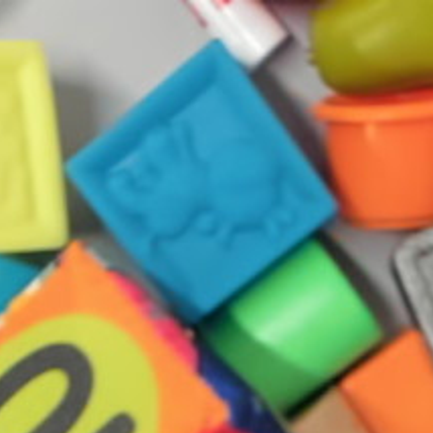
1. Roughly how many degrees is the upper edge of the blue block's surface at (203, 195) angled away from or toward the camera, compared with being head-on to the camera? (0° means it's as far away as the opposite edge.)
1 degree away
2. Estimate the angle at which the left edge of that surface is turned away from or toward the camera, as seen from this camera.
4 degrees away
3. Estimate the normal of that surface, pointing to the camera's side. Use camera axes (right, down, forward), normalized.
(-0.06, -0.01, -1.00)
